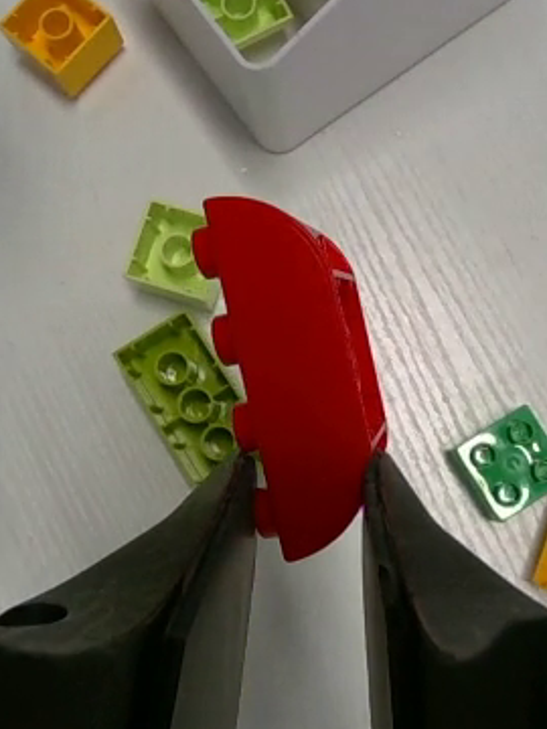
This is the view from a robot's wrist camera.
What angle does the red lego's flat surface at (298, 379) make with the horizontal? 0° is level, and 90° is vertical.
9°
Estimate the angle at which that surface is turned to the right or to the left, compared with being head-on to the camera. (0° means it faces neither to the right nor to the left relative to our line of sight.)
7° left
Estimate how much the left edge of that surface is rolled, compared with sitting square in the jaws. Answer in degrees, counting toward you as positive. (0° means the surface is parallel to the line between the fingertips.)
-4
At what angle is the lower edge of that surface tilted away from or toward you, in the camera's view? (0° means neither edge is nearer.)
1° away
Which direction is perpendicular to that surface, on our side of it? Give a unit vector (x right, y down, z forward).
(-0.15, 0.01, -0.99)
